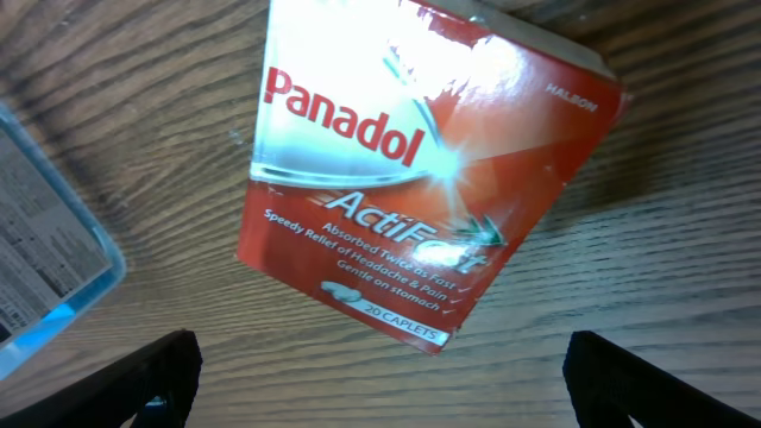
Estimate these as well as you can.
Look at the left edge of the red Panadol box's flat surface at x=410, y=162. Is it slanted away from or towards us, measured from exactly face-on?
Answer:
Away from us
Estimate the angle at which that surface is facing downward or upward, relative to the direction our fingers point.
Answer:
4° downward
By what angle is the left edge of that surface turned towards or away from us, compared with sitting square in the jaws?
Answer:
16° away from us
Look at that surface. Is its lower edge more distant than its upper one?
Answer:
Yes
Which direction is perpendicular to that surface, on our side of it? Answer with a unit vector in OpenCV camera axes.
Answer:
x=-0.27, y=0.46, z=-0.84
